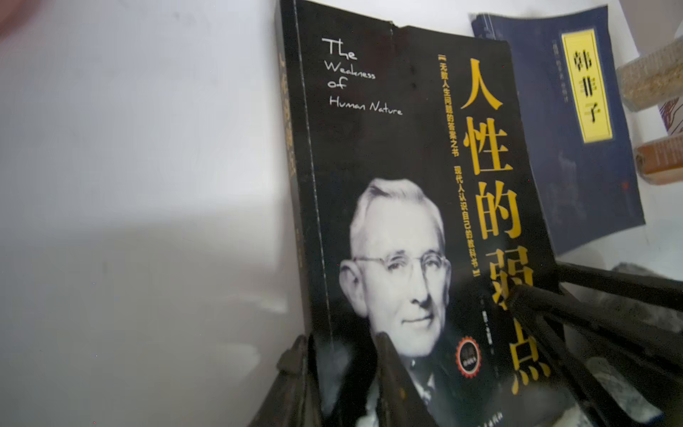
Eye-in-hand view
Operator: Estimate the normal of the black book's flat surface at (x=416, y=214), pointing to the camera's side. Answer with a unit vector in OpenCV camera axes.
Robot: (0.37, -0.15, -0.92)
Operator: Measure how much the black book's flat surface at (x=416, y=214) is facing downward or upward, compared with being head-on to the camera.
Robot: Up by 11 degrees
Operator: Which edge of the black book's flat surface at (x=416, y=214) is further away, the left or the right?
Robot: Right
